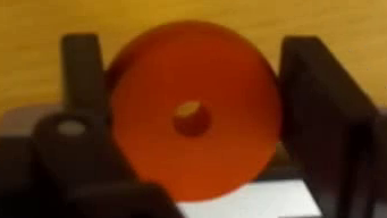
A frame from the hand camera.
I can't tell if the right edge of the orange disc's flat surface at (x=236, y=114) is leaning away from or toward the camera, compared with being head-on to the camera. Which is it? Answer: Away from the camera
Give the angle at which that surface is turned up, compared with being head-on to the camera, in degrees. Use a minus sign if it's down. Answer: -23
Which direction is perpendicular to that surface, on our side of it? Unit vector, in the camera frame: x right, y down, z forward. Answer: x=0.24, y=0.37, z=-0.90
